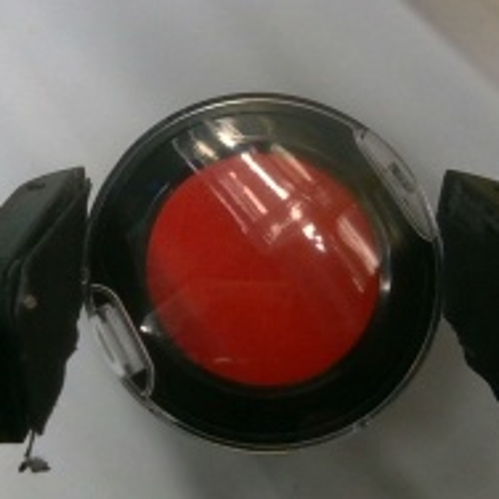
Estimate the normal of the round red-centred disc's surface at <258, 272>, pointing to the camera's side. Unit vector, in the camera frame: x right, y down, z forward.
(0.04, -0.19, -0.98)
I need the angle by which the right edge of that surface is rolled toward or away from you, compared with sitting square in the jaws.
Toward me by 3 degrees.
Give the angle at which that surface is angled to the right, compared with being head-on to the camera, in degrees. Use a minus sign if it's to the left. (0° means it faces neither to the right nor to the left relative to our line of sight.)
3
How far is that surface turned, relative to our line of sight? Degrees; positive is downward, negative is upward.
-9
